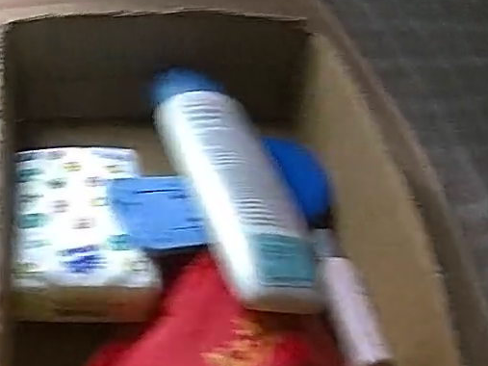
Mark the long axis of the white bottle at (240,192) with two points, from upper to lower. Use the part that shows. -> (173,66) and (294,324)
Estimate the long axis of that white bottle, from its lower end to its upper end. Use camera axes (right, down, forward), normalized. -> x=-0.34, y=-0.64, z=0.69
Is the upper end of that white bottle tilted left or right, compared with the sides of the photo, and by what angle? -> left by 25 deg
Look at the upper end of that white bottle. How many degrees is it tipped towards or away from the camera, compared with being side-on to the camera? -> away by 46 deg
